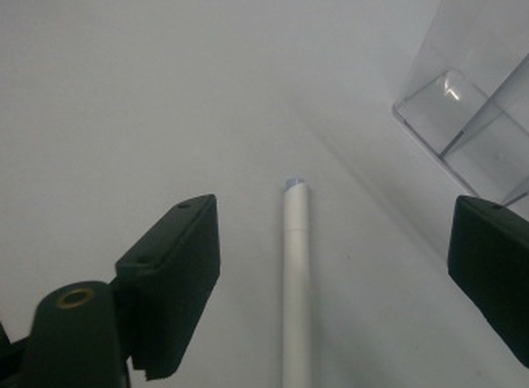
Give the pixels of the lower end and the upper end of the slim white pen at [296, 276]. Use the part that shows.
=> [296, 387] and [296, 178]
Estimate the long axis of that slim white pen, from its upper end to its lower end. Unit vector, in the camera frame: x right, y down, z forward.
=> (-0.03, 0.94, -0.34)
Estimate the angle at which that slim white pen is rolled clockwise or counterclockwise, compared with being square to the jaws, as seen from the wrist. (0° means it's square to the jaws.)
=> 0 degrees
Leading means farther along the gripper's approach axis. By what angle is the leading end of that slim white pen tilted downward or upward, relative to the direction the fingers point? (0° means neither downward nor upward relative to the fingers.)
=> 52 degrees up
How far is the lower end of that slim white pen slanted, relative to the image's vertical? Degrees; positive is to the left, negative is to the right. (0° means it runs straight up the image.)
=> 0
